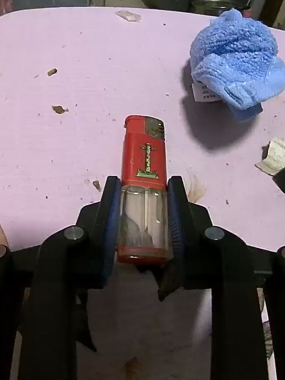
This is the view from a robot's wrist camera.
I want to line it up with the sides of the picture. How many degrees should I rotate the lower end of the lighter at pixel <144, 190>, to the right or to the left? turn it 2 degrees right
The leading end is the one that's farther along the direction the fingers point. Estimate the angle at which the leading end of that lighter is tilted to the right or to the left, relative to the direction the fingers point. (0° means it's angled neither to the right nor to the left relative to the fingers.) 3 degrees right
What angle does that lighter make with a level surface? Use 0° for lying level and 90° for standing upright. 3 degrees
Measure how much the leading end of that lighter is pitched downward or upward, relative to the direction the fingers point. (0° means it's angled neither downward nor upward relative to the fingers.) 35 degrees up
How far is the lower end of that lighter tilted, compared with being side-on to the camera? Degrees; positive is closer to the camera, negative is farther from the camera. 26
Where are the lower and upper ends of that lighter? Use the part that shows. <141, 264> and <147, 115>
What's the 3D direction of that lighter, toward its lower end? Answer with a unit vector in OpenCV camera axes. x=-0.04, y=0.92, z=-0.40
